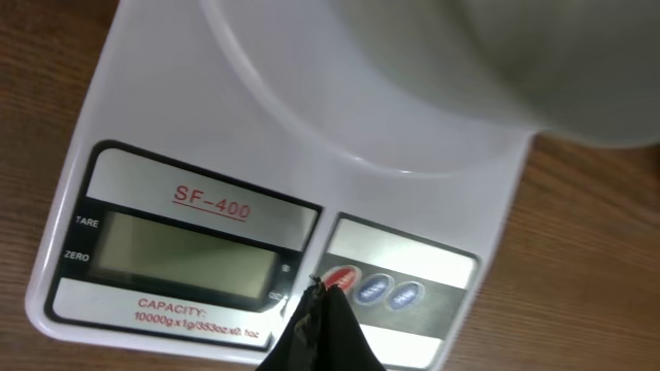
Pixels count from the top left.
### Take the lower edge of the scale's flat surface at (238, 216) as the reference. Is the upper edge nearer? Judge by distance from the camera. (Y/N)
Y

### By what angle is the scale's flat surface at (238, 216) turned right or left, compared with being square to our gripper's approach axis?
18° right

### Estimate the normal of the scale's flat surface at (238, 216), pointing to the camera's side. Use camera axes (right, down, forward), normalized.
x=0.29, y=0.19, z=-0.94

